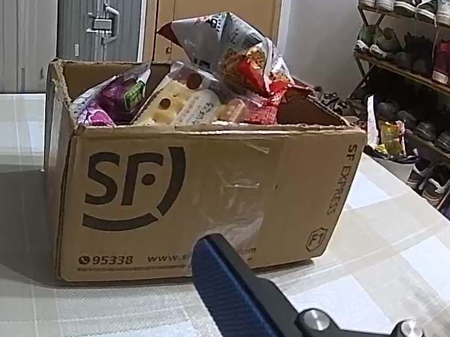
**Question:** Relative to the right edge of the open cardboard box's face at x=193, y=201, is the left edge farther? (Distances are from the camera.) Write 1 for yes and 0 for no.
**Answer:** 0

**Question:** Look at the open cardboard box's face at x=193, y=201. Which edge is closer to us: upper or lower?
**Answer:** upper

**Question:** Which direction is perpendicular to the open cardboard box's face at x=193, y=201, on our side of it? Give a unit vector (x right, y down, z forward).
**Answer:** x=0.41, y=0.47, z=-0.78

